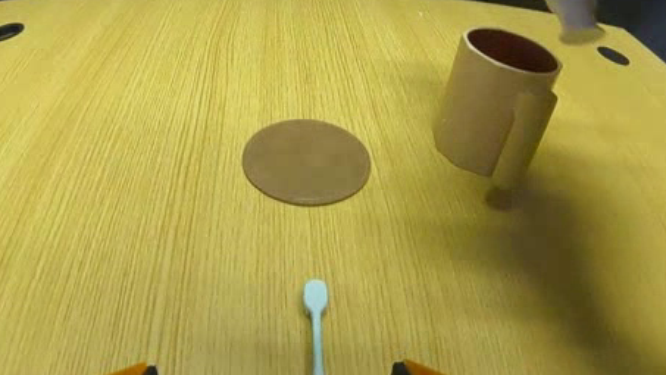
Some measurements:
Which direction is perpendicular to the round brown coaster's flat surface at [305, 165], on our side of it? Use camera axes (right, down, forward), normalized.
(0.12, -0.67, -0.73)

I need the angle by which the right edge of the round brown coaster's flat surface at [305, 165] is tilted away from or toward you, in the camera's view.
6° away

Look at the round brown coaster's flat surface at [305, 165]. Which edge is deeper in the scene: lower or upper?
Upper

